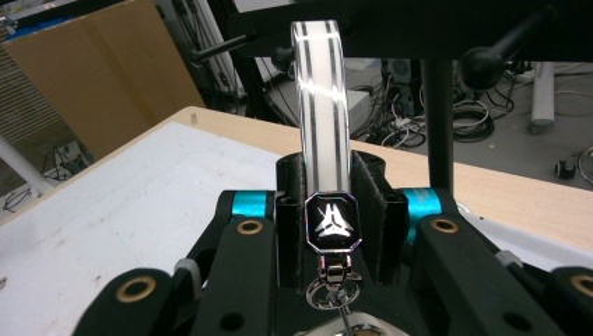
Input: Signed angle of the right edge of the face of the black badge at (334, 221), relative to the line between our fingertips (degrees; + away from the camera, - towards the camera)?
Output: 1
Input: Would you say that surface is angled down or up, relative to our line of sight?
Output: Up.
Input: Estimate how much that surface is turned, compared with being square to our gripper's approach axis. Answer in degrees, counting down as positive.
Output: -42
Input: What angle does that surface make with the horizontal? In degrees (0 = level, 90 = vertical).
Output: 32°.
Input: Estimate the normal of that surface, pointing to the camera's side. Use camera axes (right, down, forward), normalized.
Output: (0.02, -0.41, -0.91)
